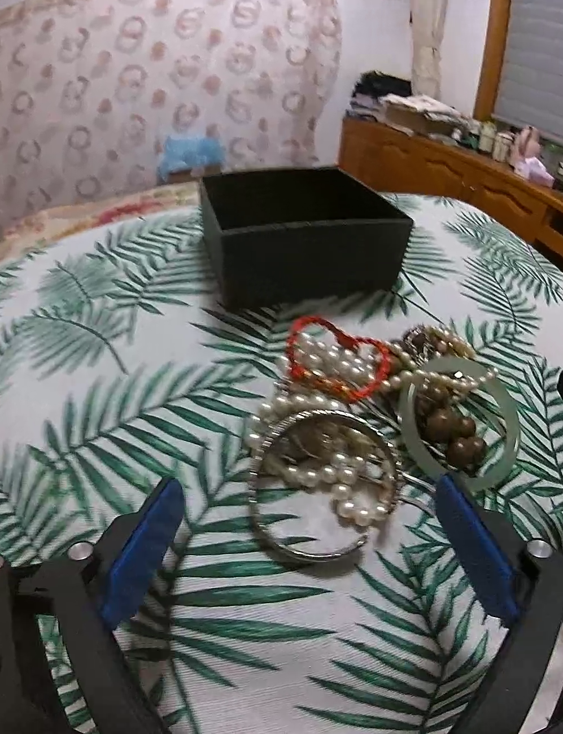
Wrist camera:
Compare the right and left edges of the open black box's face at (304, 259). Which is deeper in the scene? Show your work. Normal (right, down, forward): x=0.30, y=0.72, z=-0.62
Result: the right edge
